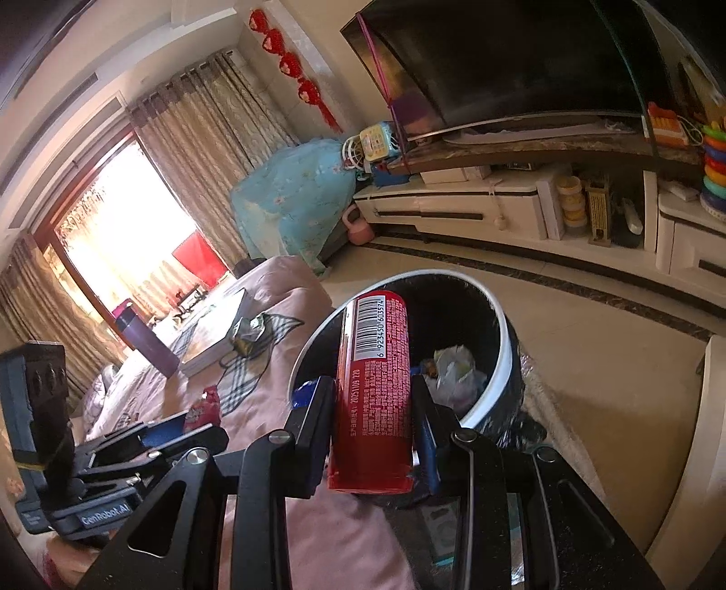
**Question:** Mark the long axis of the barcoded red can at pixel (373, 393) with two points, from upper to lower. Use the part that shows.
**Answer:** (376, 289) and (369, 495)

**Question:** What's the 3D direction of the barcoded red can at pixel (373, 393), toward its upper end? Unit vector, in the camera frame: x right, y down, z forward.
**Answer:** [0.06, -0.72, 0.69]

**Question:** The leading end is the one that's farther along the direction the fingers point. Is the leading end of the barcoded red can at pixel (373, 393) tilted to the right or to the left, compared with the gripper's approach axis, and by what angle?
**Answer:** right by 3°

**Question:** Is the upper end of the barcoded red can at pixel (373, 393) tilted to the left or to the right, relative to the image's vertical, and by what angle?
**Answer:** right by 2°

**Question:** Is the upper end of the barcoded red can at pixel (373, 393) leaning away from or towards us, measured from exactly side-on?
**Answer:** away

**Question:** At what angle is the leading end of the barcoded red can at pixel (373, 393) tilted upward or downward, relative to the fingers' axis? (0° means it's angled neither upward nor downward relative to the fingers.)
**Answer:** up by 35°

